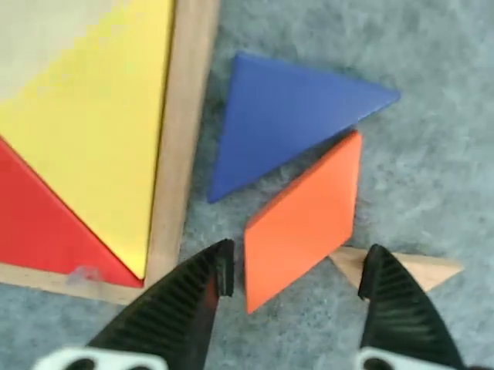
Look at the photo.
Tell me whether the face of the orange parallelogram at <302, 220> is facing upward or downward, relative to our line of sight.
Downward.
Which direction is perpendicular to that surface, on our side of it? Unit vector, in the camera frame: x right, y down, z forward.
[-0.04, 0.38, -0.93]
